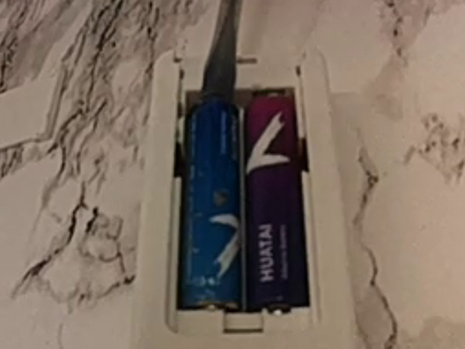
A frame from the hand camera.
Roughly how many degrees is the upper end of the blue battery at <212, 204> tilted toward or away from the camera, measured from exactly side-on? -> 29 degrees away from the camera
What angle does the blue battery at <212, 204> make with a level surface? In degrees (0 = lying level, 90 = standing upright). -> 1 degree
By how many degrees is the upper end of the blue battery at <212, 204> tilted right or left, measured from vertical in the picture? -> 1 degree right
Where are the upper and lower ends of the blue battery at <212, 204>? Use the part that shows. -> <213, 99> and <210, 310>
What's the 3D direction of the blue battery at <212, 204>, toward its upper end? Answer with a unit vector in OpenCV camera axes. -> x=0.00, y=-0.86, z=0.52
